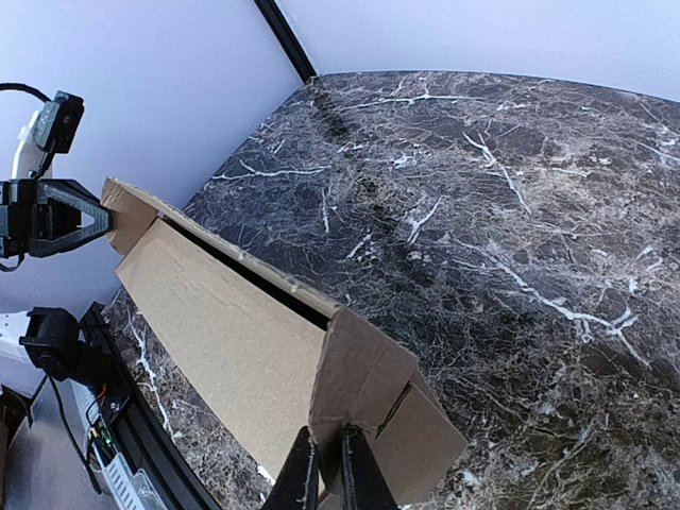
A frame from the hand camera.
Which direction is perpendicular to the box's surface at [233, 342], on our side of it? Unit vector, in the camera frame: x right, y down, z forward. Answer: x=-0.44, y=-0.53, z=-0.73
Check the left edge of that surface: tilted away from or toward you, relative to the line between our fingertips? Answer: away from me
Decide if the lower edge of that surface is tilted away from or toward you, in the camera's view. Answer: toward me
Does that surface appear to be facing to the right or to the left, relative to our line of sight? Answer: to the left
